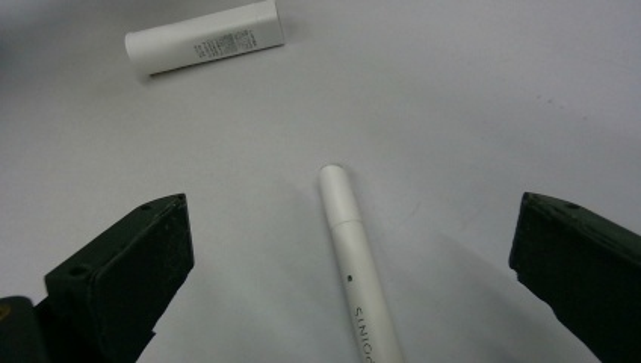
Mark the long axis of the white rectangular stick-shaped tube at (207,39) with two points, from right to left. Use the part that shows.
(280,23) and (129,56)
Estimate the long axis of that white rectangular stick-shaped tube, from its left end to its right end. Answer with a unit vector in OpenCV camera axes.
(0.98, -0.20, -0.01)
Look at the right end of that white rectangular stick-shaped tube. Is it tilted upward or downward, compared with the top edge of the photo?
Upward.
